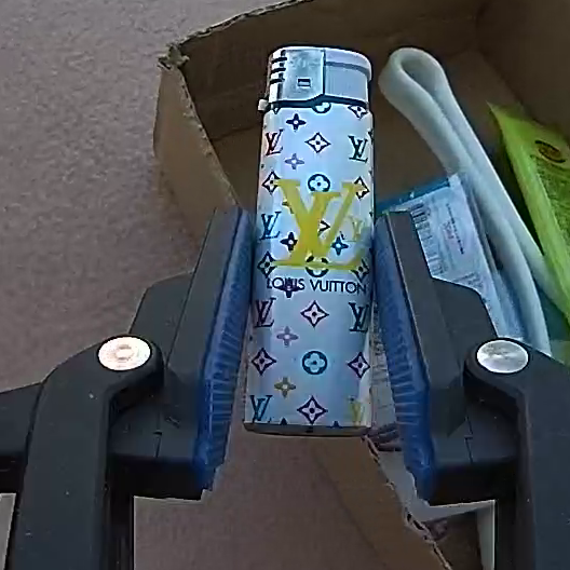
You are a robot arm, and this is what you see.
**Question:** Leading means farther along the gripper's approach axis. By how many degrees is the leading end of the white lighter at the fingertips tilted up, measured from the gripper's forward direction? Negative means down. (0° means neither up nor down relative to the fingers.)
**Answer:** 38

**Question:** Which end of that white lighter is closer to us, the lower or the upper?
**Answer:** Lower.

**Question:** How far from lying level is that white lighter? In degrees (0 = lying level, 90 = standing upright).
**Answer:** 0 degrees.

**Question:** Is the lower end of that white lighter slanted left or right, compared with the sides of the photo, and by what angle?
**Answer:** Left by 1 degree.

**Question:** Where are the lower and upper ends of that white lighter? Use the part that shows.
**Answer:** column 310, row 435 and column 316, row 47

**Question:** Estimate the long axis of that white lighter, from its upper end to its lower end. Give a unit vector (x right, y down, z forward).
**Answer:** x=-0.03, y=0.95, z=-0.30

